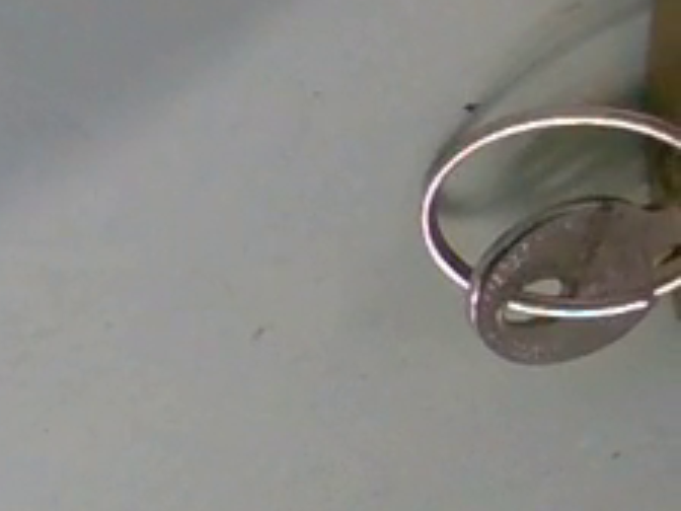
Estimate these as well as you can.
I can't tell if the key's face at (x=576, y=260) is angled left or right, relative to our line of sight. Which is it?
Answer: Right
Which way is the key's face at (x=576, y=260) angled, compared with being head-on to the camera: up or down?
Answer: Down
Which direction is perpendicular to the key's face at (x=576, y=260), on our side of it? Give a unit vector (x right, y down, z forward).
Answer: x=0.34, y=0.51, z=-0.79
